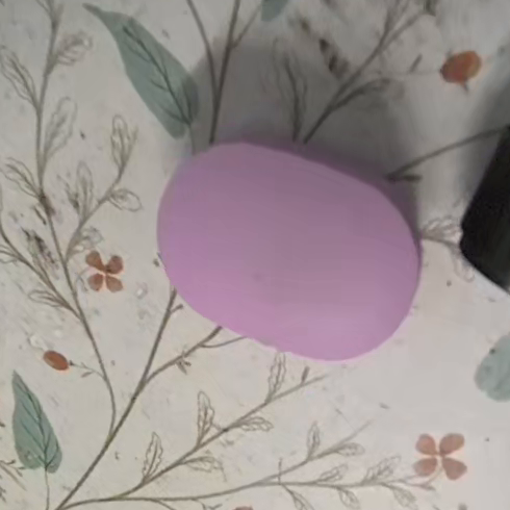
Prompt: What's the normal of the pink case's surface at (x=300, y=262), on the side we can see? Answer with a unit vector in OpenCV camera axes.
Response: [-0.24, 0.27, -0.93]

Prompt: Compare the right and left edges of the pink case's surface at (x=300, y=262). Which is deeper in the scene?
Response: The left edge.

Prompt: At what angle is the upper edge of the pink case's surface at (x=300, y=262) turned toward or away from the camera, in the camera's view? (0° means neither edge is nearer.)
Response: 16° toward the camera.

